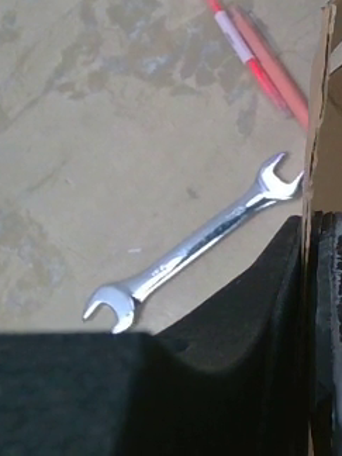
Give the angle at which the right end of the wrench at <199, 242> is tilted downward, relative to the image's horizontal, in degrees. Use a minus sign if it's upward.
-38

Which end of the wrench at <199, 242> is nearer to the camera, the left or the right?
right

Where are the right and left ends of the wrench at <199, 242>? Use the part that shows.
<296, 167> and <89, 326>

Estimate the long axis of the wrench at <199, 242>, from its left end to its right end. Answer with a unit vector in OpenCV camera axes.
[0.77, -0.60, -0.22]

